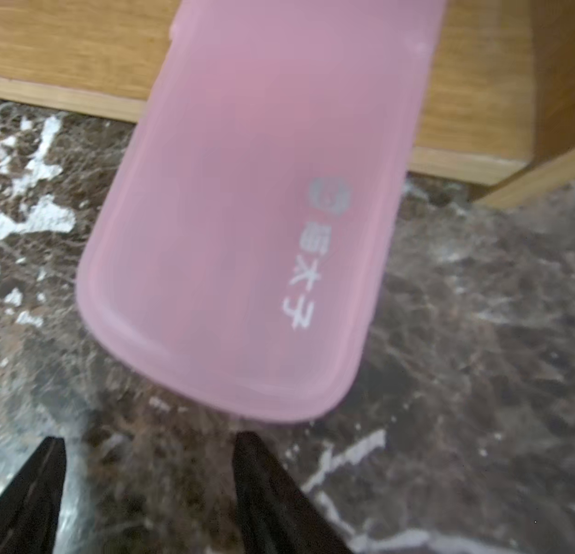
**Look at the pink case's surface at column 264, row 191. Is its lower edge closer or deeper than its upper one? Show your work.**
Normal (right, down, forward): [0.31, -0.26, -0.91]
Result: Closer

